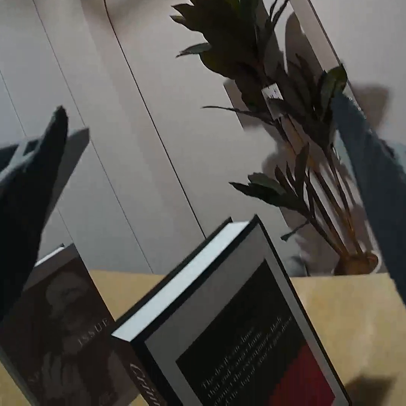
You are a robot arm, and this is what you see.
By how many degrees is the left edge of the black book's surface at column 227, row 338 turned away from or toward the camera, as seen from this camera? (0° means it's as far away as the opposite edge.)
toward by 45 degrees
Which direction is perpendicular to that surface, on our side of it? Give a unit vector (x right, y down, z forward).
[0.66, -0.08, -0.75]
